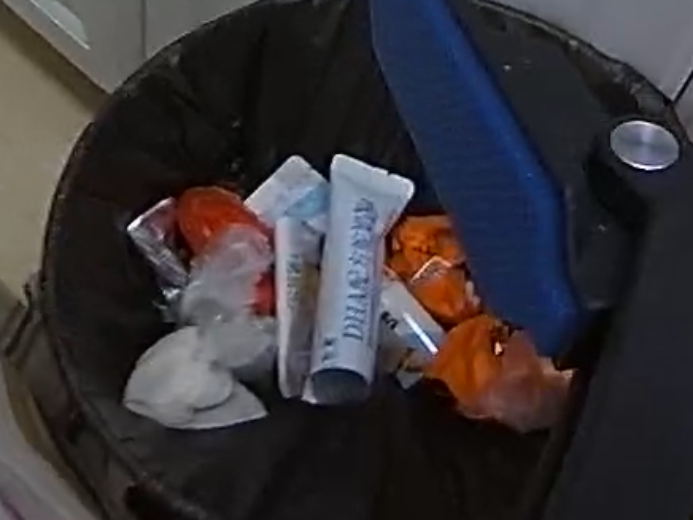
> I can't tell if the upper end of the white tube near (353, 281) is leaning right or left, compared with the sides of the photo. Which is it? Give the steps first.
Ends: upper (368, 155); lower (333, 405)
Result: right
